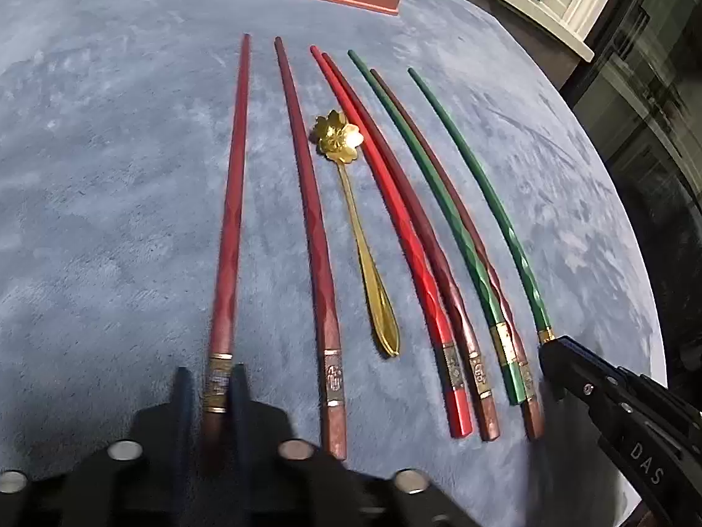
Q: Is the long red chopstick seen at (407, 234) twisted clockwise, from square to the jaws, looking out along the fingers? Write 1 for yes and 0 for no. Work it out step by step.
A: Ends: upper (311, 46); lower (463, 436)
Axis, lower to upper (right, down, forward): [-0.28, -0.89, 0.36]
Fingers: [-0.36, -0.23, 0.90]
Result: 0
